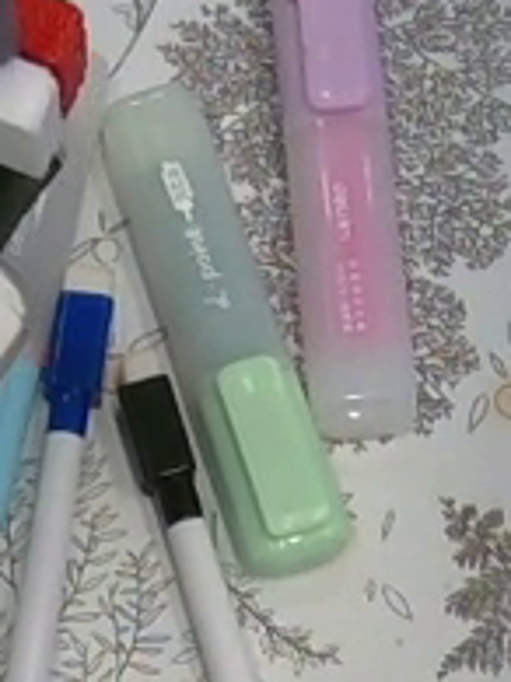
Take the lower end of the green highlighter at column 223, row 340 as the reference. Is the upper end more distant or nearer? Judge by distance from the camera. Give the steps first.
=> Ends: upper column 134, row 94; lower column 306, row 569
Axis, lower to upper (right, down, forward): (-0.33, -0.83, 0.45)
Result: more distant
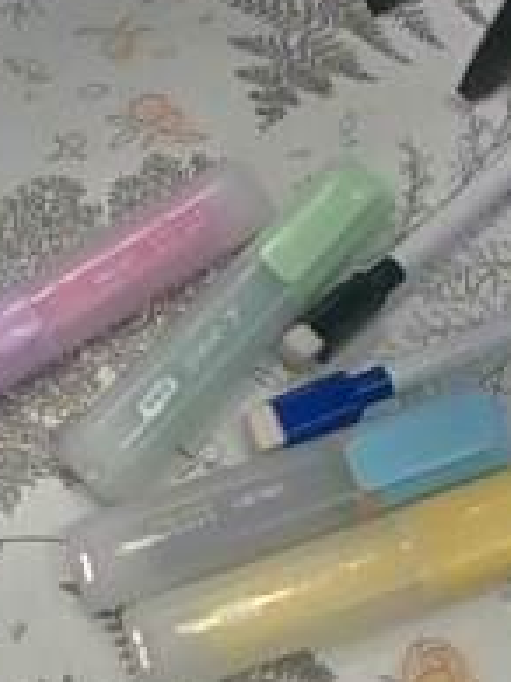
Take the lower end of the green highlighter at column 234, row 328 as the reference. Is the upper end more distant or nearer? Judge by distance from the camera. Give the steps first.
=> Ends: upper column 377, row 174; lower column 86, row 488
Axis, lower to upper (right, down, forward): (0.66, -0.71, 0.23)
Result: more distant
